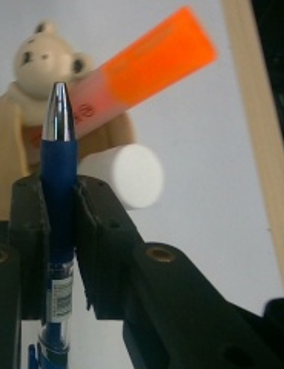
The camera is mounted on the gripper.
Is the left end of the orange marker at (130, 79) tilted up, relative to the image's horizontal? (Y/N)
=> N
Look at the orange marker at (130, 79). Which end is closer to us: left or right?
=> right
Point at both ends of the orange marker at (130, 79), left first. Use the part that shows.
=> (67, 119) and (204, 32)
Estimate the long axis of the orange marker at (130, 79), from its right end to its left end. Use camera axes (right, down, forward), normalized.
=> x=-0.82, y=0.31, z=0.48
